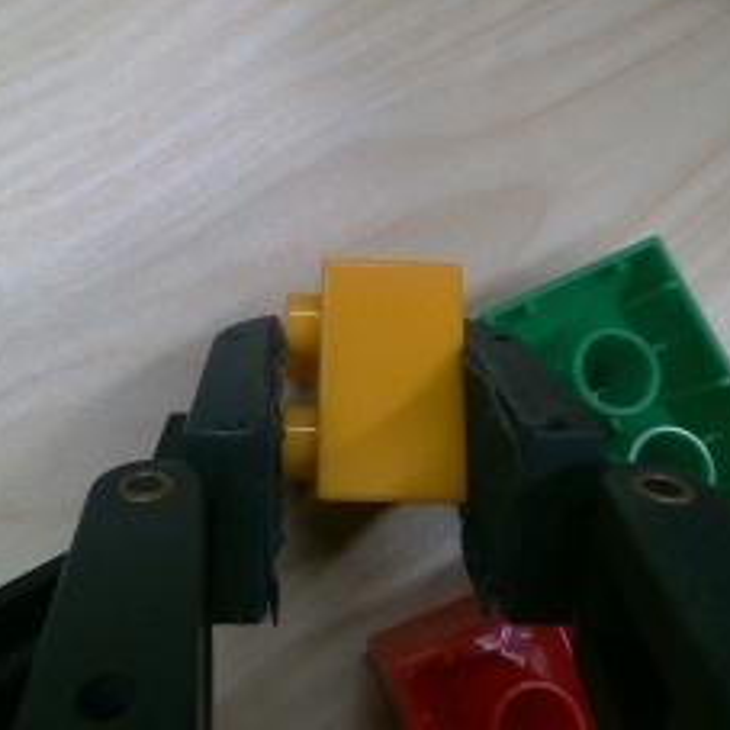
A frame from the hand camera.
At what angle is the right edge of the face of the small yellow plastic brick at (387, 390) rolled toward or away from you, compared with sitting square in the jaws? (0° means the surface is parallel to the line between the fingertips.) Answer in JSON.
{"direction": "away", "degrees": 1}

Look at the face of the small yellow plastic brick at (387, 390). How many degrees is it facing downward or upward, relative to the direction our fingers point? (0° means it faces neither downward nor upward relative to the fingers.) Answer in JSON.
{"direction": "up", "degrees": 30}

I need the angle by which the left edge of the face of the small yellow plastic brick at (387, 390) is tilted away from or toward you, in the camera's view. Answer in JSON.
{"direction": "toward", "degrees": 8}

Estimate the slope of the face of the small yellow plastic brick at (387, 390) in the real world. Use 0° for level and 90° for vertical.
3°

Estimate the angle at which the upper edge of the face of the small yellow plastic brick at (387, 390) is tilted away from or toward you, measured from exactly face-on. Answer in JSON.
{"direction": "away", "degrees": 8}

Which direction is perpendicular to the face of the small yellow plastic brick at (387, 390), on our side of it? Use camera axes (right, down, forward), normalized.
(0.11, -0.18, -0.98)

